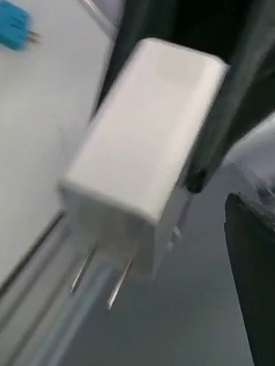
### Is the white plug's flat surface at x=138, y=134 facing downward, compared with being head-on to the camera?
no

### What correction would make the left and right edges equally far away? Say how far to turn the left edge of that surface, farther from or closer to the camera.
turn it 2° closer to the camera

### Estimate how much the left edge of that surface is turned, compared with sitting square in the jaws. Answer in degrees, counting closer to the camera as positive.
-4

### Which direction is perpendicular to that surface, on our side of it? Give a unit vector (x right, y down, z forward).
[-0.03, -0.45, -0.89]

